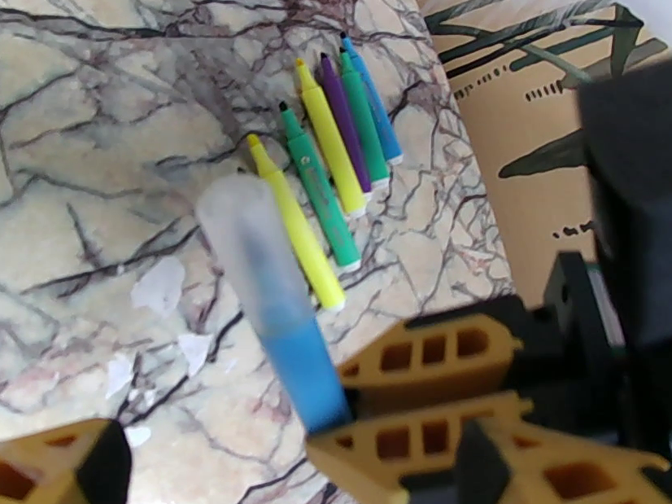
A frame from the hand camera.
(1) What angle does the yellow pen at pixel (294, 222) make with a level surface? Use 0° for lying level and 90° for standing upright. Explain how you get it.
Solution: Ends: lower (336, 310); upper (252, 133)
Axis, upper to lower (right, down, forward): (0.41, 0.88, 0.25)
Up: (0.80, -0.21, -0.57)
Result: 0°
